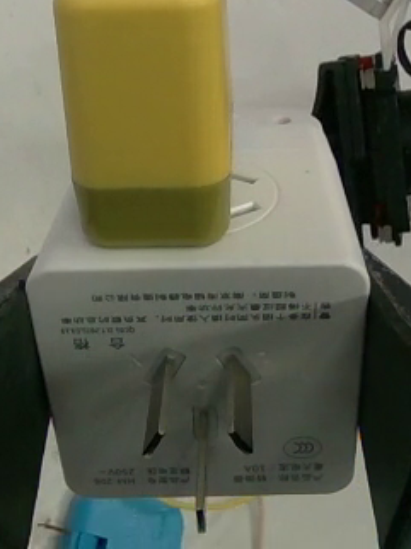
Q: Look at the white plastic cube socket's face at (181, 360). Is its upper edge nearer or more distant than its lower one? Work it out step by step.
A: Normal (right, down, forward): [-0.05, 0.53, -0.85]
Result: Nearer.
